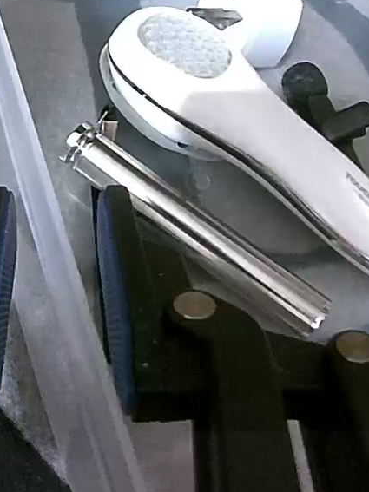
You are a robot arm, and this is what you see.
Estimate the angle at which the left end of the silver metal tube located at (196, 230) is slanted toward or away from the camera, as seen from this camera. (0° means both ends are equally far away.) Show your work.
Ends: left (71, 133); right (321, 324)
Axis, right to left (right, down, forward): x=-0.79, y=-0.62, z=-0.06
Result: 4 degrees toward.

